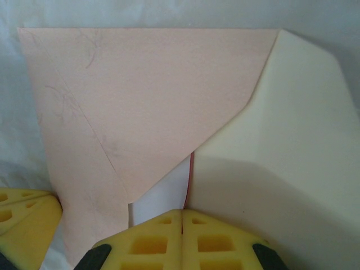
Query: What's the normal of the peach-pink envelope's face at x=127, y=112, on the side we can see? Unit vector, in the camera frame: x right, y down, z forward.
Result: x=-0.45, y=0.31, z=-0.84
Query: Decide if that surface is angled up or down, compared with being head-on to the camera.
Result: down
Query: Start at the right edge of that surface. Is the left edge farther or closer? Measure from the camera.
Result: farther
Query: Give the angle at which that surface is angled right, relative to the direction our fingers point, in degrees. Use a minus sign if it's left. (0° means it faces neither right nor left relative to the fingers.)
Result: -27
